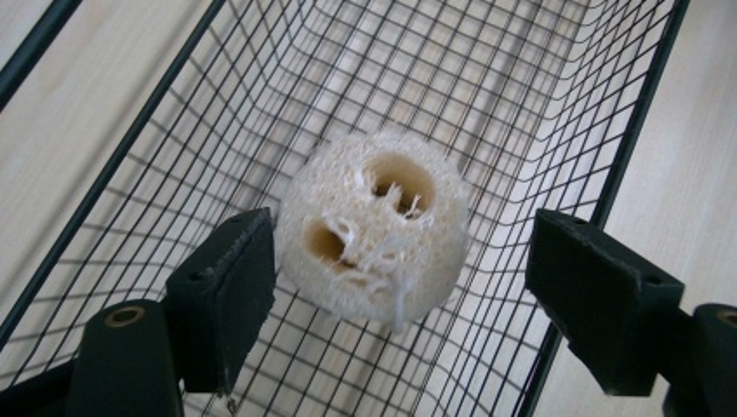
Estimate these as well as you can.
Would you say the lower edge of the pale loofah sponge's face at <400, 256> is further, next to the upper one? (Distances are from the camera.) No.
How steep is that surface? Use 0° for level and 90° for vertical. 13 deg.
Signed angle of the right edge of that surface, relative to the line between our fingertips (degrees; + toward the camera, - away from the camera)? 5
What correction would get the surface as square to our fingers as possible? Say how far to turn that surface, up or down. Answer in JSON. {"turn": "down", "degrees": 36}
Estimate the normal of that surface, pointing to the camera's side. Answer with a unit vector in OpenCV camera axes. [-0.09, -0.32, -0.94]
